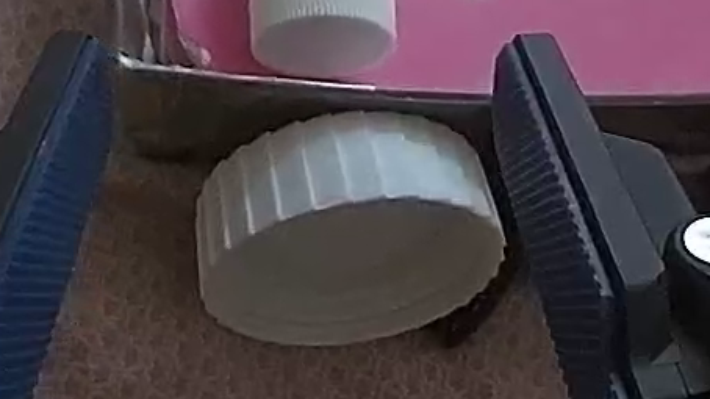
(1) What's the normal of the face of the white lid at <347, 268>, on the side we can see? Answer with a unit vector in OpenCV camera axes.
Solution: [0.17, 0.81, -0.56]
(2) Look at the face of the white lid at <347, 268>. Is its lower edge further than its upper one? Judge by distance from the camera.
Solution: Yep.
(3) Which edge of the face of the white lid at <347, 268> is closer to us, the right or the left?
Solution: The left edge.
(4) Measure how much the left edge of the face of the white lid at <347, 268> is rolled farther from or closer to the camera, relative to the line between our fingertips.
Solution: Closer to the camera by 8°.
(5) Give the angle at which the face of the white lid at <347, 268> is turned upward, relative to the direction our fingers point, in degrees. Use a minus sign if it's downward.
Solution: -16
